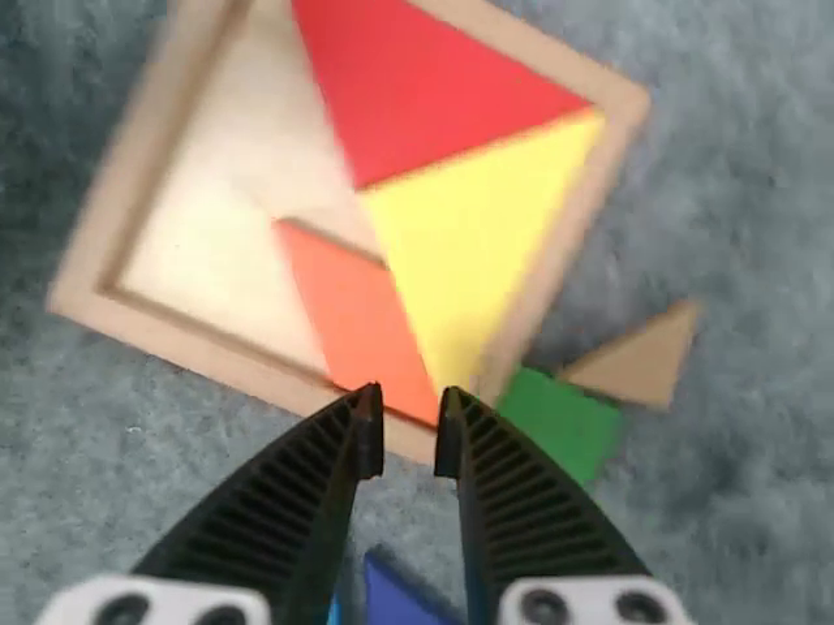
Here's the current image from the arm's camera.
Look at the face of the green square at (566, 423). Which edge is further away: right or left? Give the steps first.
Normal (right, down, forward): x=0.08, y=0.13, z=-0.99
Result: Right
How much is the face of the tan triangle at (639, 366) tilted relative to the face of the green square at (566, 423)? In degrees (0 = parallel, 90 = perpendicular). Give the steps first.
Normal (right, down, forward): x=0.04, y=0.11, z=-0.99
Other normal: x=0.08, y=0.13, z=-0.99
Result: 3°
